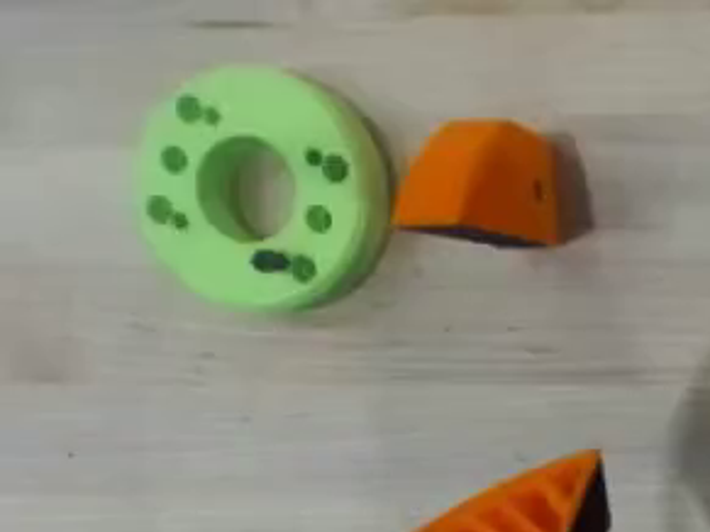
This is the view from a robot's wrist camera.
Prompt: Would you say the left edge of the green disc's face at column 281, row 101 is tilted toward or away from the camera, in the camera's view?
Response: Away

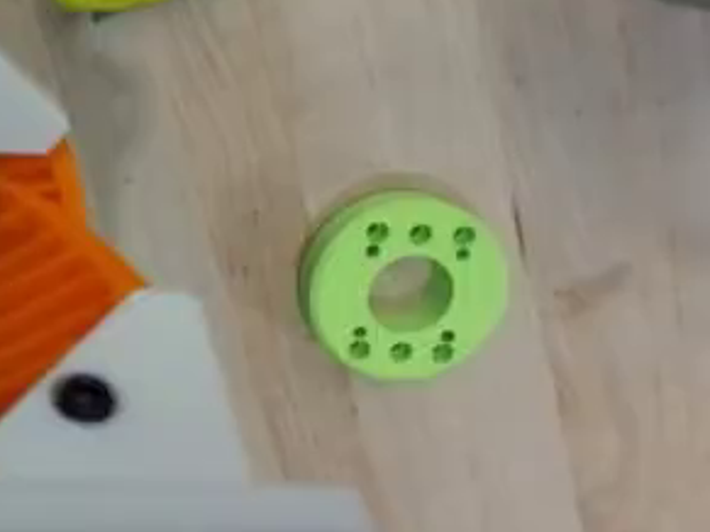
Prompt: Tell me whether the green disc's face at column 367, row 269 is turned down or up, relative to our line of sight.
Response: Down

